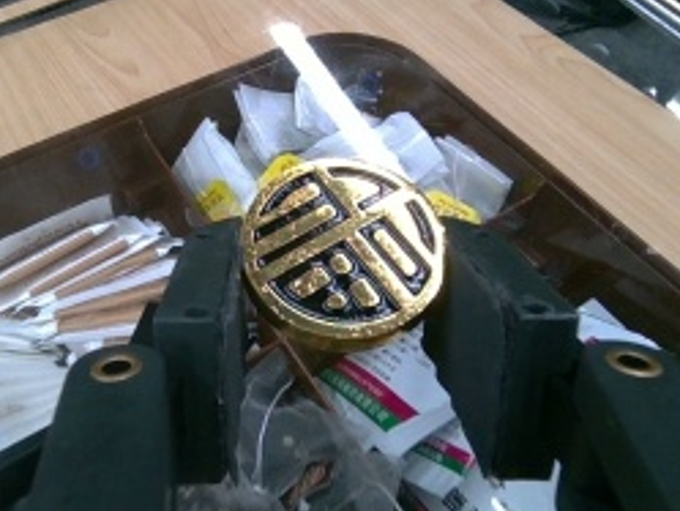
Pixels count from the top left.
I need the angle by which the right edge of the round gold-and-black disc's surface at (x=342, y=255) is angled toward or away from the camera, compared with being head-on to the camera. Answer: 0°.
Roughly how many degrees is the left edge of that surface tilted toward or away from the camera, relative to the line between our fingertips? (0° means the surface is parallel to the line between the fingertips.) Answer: 5° away.
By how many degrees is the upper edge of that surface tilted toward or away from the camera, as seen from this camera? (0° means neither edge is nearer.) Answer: 27° away.
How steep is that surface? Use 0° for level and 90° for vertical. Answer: 8°.
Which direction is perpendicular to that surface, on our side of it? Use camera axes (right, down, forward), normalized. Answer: [0.00, -0.45, -0.89]
